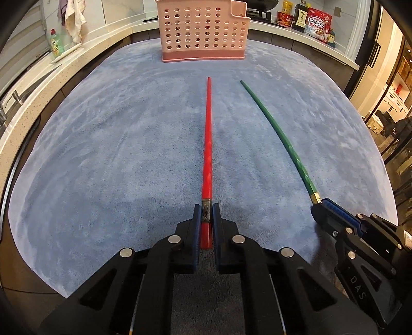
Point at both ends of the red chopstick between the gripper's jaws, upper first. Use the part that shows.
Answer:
(209, 77) and (205, 249)
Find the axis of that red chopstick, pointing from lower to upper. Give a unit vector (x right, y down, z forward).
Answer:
[0.02, -0.86, 0.51]
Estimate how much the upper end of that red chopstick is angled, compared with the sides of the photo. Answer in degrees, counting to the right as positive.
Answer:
1
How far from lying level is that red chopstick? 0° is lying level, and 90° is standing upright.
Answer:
1 deg
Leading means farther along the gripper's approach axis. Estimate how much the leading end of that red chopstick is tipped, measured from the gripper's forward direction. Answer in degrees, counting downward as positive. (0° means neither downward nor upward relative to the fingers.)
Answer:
-44
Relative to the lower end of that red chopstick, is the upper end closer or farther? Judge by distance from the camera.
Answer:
farther
